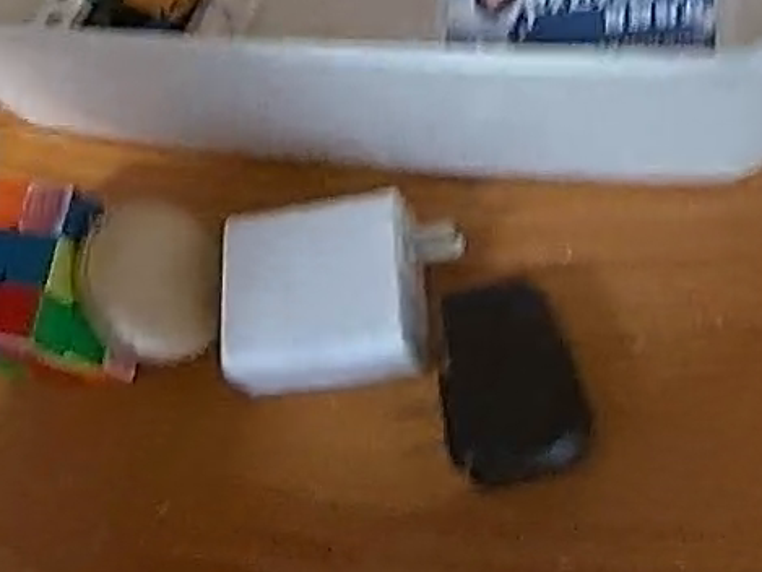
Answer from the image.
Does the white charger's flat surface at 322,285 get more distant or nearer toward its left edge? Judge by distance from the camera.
More distant

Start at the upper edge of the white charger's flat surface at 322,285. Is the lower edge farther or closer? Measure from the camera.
Closer

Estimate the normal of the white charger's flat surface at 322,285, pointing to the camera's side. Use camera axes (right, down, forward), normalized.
[-0.30, -0.34, -0.89]

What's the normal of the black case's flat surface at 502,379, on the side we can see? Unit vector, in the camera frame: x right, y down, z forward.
[-0.19, -0.41, -0.89]

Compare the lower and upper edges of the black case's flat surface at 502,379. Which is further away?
The upper edge

